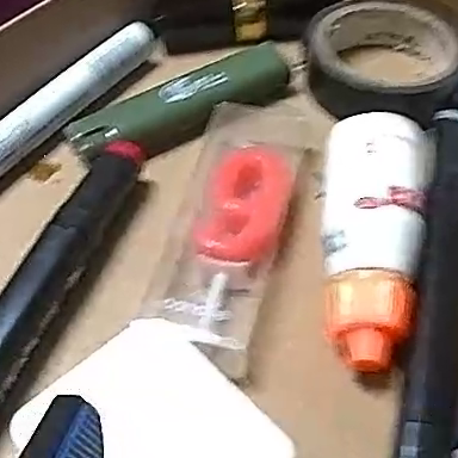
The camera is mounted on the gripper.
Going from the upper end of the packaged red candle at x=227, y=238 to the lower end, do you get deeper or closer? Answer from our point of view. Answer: closer
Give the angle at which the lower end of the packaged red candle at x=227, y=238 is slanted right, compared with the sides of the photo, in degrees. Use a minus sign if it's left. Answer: -17
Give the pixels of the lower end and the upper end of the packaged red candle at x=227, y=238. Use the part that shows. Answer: x=188, y=367 and x=266, y=109
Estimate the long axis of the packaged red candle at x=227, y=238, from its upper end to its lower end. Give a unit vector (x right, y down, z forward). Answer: (-0.24, 0.79, -0.56)
